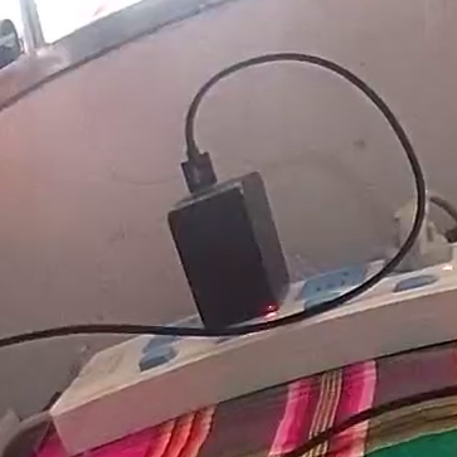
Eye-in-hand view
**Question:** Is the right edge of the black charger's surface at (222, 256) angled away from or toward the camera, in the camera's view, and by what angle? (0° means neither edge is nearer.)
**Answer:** Toward by 12°

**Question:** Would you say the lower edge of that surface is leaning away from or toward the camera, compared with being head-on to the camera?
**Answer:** Away

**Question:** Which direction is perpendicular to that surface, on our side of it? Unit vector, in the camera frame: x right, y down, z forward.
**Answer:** (-0.20, 0.18, -0.96)

